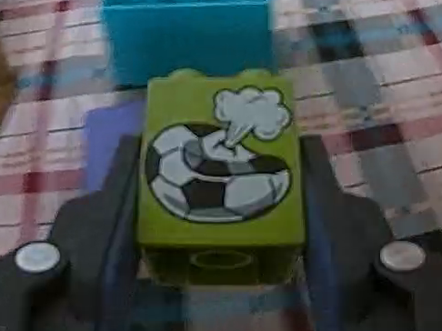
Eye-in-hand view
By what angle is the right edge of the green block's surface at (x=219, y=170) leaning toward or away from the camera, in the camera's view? Toward the camera by 3 degrees
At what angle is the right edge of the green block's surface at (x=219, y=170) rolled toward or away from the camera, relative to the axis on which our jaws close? Toward the camera by 4 degrees
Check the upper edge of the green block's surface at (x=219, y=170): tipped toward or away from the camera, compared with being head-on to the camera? Away from the camera
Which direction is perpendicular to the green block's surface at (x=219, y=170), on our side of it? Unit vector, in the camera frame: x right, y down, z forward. (-0.05, -0.46, -0.89)
